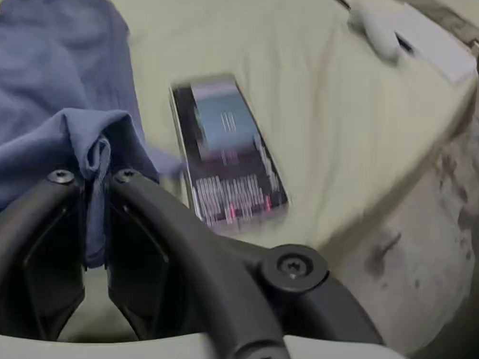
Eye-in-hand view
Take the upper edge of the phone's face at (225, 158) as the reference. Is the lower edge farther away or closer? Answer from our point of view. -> Closer
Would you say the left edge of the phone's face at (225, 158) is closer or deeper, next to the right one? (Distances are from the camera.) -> Closer
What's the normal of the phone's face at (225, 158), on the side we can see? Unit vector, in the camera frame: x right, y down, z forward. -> (0.20, -0.49, -0.85)
